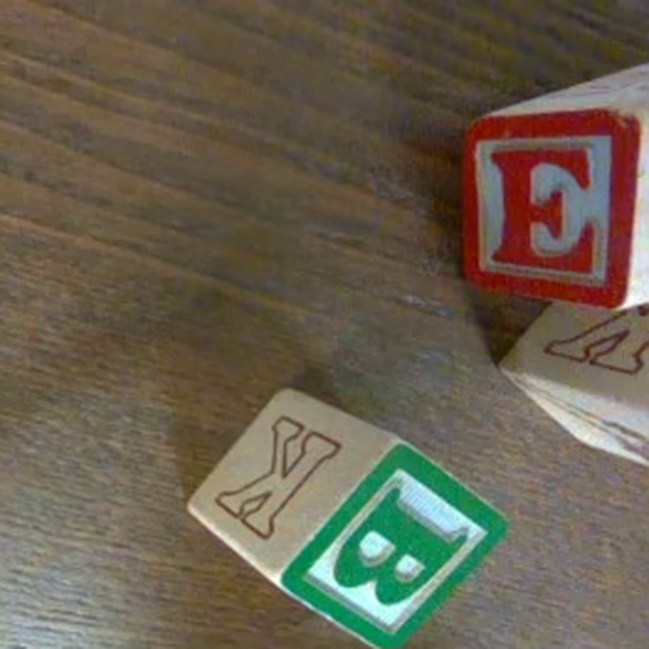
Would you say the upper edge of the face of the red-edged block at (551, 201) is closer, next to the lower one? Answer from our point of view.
yes
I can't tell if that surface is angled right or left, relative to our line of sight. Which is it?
left
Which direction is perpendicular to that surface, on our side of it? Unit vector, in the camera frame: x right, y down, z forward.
x=-0.82, y=0.27, z=-0.50
